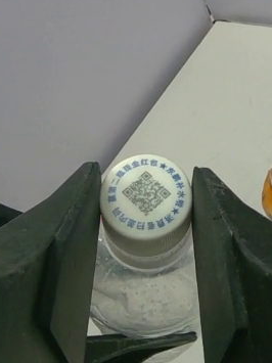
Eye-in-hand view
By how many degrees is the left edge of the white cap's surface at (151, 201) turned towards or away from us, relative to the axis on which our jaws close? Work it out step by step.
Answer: Normal (right, down, forward): [-0.03, -0.51, -0.86]
Line between the fingertips: [1.00, 0.00, -0.04]
Result: 0 degrees
